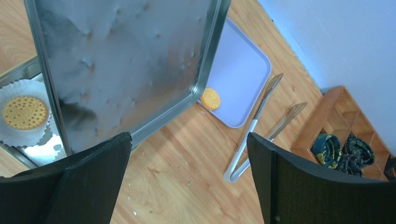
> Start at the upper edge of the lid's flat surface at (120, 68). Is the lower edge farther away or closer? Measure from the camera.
Farther away.
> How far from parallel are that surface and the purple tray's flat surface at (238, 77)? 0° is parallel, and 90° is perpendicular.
55°.
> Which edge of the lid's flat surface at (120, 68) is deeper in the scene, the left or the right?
Right.
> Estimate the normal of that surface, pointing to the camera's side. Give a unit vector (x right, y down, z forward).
[0.72, 0.56, -0.42]
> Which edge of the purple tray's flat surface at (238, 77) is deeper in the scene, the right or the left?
Right.
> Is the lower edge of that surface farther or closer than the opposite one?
Closer.
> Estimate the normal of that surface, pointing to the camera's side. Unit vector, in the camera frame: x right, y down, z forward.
[0.42, -0.18, -0.89]
